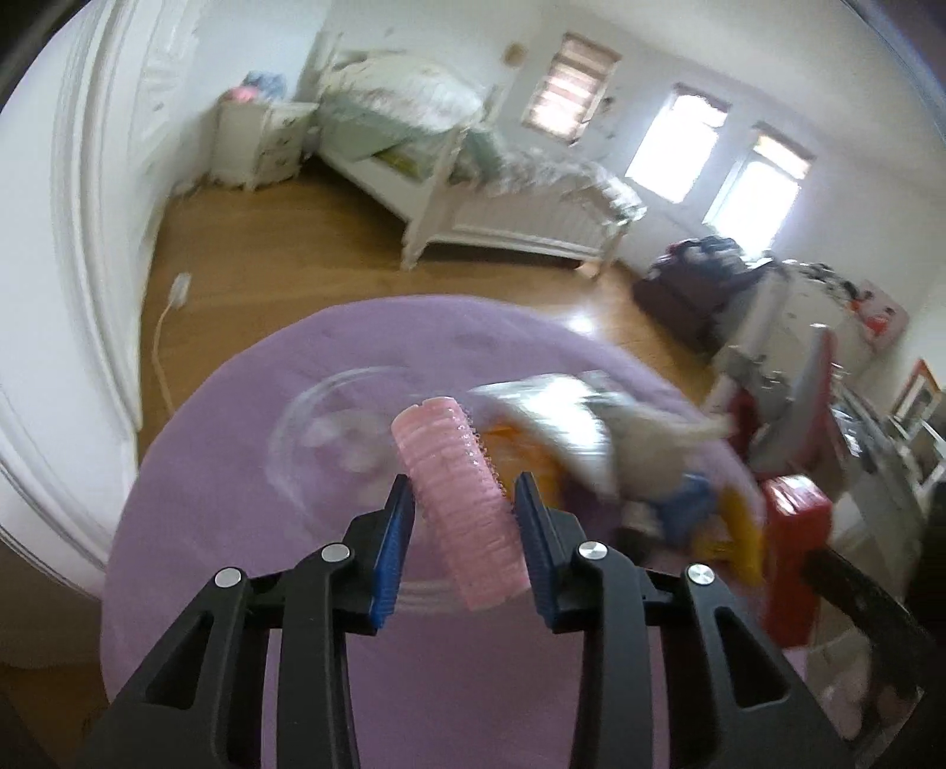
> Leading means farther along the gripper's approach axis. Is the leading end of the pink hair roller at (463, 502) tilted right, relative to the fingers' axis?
no
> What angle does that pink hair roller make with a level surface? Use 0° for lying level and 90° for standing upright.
3°
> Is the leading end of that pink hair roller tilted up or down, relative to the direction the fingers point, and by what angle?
up by 38°
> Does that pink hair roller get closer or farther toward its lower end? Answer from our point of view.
closer
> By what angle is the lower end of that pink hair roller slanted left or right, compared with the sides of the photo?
right by 21°
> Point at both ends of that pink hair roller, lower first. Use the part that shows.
(502, 602) and (425, 400)
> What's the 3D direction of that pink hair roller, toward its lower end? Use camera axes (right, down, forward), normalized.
(0.35, 0.74, -0.58)
